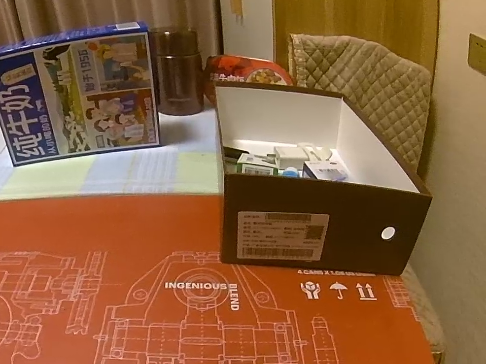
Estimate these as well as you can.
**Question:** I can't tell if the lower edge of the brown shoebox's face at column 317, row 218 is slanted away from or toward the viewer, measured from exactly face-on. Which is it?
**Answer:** away from the viewer

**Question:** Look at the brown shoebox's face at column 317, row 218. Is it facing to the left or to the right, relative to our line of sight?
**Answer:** to the right

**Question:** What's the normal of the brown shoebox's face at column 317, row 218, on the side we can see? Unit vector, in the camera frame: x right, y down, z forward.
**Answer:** [0.08, 0.51, -0.86]

